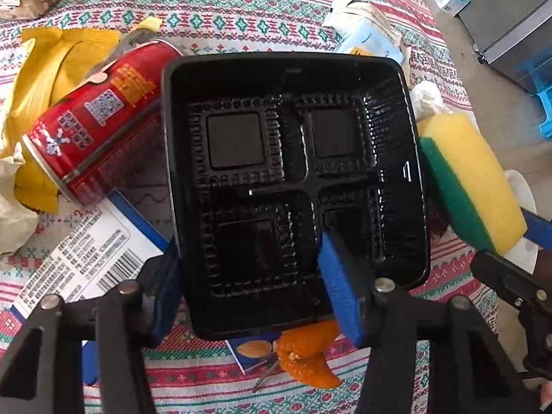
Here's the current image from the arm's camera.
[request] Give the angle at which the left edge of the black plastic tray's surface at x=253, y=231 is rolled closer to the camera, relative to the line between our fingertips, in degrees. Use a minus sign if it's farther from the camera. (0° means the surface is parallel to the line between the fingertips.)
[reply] 7
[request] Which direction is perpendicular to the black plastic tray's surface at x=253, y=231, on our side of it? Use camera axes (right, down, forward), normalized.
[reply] x=0.20, y=0.04, z=-0.98
